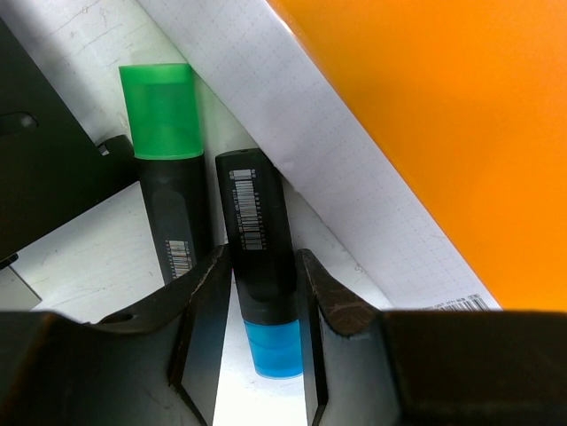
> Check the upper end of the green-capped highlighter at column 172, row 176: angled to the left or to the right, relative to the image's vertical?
Left
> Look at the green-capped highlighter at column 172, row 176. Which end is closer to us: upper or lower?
Upper
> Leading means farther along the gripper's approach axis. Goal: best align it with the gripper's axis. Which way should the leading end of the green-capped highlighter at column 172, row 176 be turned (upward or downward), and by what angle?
Turn it 59° down
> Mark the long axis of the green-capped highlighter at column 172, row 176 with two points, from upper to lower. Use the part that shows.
column 154, row 64 and column 190, row 279
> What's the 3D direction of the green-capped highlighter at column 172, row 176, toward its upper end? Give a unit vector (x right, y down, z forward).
(-0.06, -0.94, -0.33)
